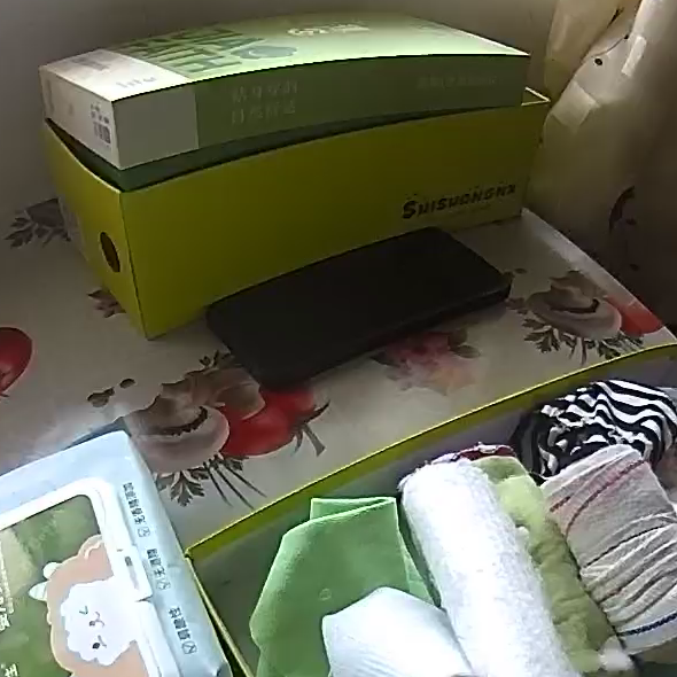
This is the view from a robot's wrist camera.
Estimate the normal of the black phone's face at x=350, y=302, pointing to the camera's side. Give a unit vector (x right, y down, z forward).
[0.03, -0.73, -0.68]
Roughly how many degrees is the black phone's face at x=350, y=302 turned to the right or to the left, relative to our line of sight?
4 degrees to the right.
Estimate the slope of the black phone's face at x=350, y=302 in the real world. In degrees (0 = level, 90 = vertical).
1 degree.
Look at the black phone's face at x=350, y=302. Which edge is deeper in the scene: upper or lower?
The upper edge.
